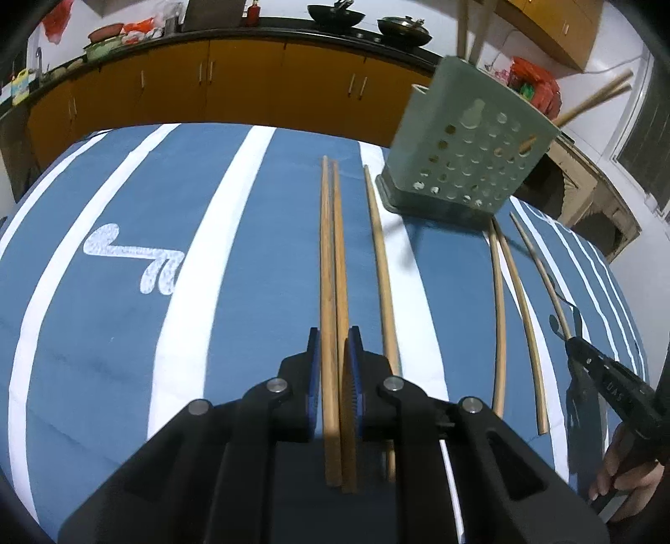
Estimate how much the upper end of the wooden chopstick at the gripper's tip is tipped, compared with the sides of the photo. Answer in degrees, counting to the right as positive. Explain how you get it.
Ends: upper <324, 156>; lower <333, 486>
Result: -2
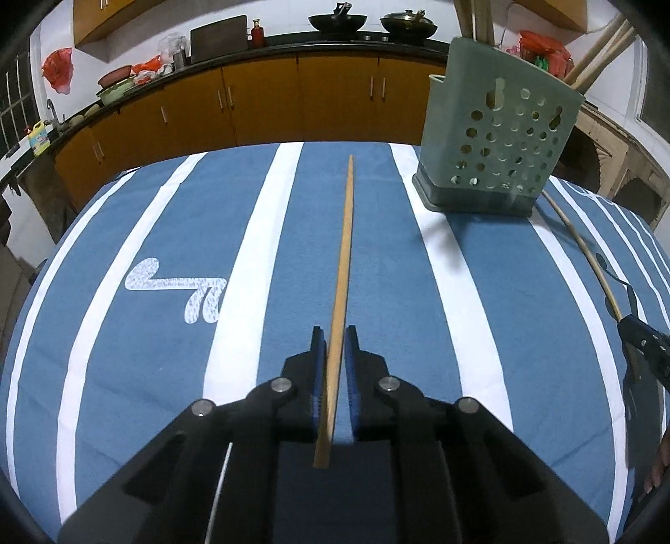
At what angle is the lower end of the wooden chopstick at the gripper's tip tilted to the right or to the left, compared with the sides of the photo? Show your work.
Ends: lower <323, 468>; upper <352, 155>
Result: 5° left
